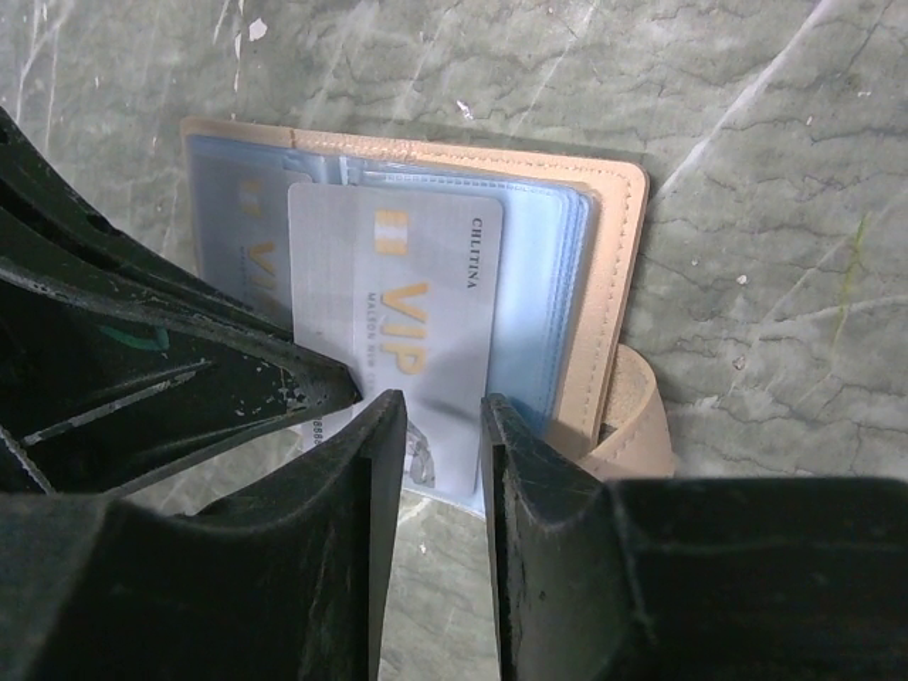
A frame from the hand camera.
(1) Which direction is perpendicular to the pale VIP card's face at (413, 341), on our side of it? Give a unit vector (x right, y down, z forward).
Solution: x=-0.43, y=0.28, z=-0.86
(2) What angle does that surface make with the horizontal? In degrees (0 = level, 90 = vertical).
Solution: 9 degrees.
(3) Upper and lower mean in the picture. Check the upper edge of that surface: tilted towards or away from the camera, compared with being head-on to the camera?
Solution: Towards.
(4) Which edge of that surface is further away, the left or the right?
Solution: Left.
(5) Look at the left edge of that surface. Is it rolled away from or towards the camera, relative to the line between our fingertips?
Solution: Away.
